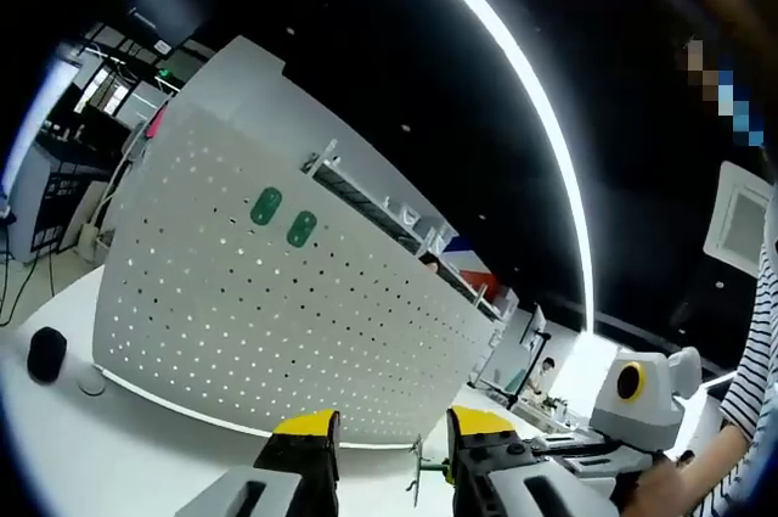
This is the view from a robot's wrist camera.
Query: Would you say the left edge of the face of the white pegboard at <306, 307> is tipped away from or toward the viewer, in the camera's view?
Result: toward
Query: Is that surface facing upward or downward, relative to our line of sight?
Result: down
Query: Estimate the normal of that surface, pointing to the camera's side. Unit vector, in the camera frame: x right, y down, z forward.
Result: (0.52, 0.18, -0.83)
